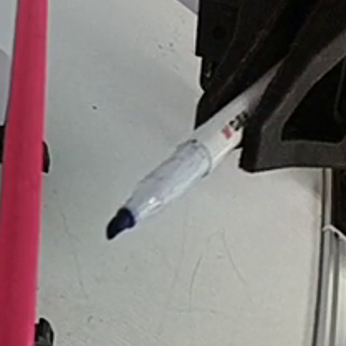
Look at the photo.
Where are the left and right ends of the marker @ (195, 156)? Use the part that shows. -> (108, 239) and (280, 70)
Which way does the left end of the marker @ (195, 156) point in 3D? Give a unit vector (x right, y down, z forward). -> (-0.51, 0.48, -0.72)
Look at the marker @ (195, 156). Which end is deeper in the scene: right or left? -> Right.
